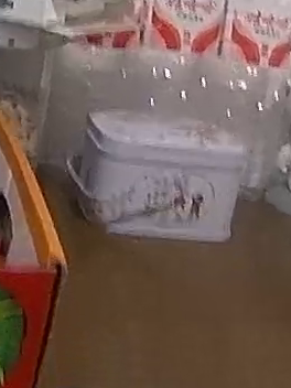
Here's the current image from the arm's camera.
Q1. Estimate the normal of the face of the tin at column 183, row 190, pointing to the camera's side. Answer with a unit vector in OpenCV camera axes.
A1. [0.29, 0.29, -0.91]

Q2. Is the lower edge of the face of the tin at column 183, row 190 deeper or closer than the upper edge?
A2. Deeper

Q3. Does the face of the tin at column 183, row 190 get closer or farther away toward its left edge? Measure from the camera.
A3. Closer

